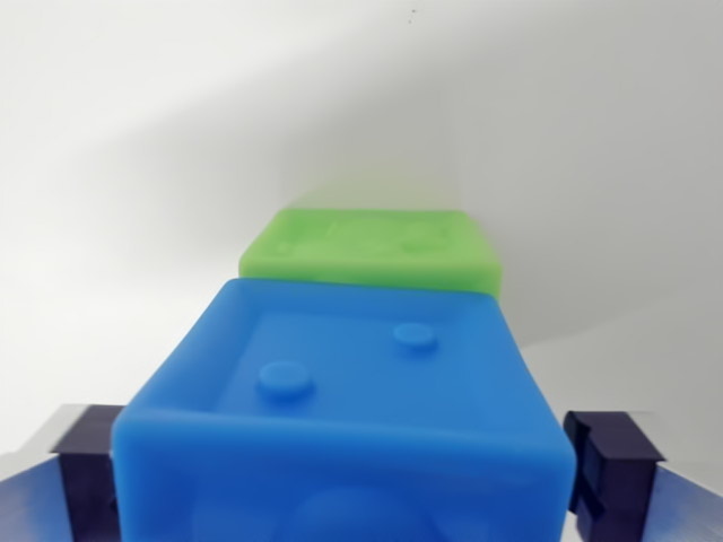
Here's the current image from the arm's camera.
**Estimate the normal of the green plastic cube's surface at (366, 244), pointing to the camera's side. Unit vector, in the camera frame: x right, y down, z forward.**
[0.02, -0.95, -0.31]

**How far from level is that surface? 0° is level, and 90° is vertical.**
89°.

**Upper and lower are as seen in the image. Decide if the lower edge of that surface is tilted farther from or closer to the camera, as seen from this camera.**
Closer.

